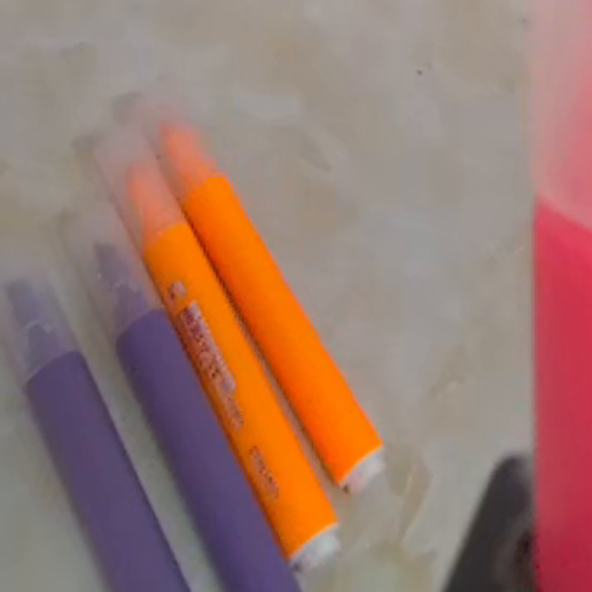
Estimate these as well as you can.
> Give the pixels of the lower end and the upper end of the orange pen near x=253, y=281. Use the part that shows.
x=367, y=484 and x=143, y=86
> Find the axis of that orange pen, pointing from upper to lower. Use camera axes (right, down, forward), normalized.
x=0.52, y=0.80, z=-0.30
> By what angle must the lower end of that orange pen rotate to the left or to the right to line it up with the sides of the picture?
Turn it left by 29°.
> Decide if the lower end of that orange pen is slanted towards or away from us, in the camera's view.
Towards.
